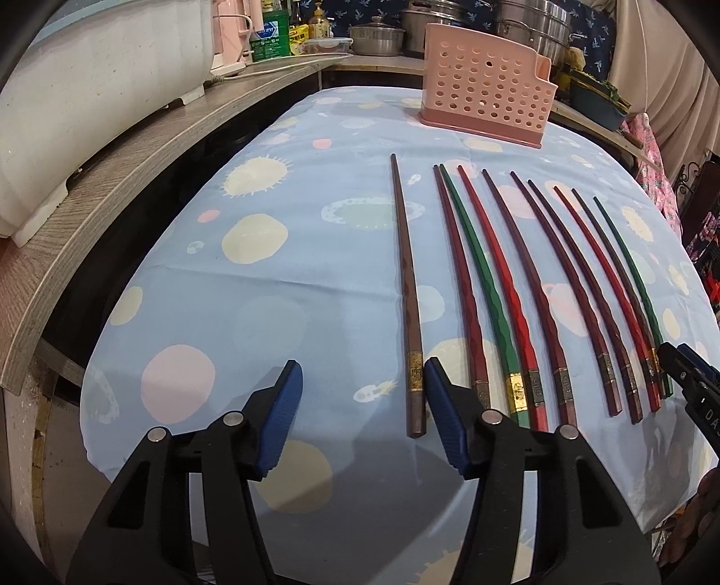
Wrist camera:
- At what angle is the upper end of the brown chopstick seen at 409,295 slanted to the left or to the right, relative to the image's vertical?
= left by 5°
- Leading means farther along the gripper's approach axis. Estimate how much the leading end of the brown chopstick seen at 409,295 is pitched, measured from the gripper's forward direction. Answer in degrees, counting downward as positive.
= -39
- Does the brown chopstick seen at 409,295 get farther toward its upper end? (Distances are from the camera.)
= yes
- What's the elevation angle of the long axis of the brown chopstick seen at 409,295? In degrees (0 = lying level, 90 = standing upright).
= 0°
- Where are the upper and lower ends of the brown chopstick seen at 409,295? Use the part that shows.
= 392,153 and 417,438
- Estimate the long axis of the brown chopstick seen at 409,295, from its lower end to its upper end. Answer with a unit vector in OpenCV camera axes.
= [0.03, -0.82, 0.58]
